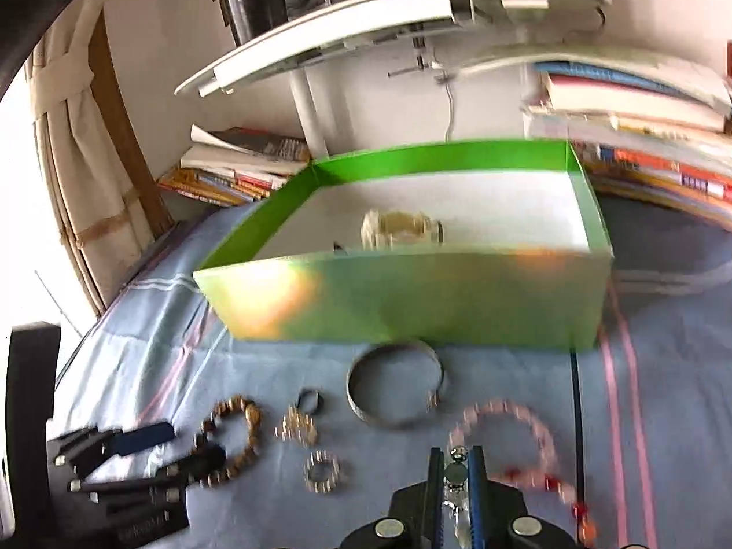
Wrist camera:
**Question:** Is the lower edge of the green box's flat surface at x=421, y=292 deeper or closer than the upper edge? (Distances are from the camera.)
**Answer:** deeper

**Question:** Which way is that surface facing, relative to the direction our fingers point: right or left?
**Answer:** left

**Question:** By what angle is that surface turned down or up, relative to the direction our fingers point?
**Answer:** down by 38°

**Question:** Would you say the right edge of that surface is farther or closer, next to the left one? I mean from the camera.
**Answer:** closer

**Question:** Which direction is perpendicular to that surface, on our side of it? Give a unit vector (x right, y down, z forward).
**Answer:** x=-0.32, y=0.62, z=-0.72

